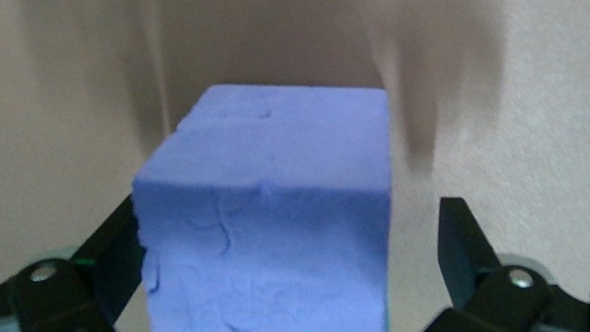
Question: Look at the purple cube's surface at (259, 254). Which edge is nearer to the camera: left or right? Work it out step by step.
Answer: Normal (right, down, forward): x=-0.18, y=0.48, z=-0.86
Result: The right edge.

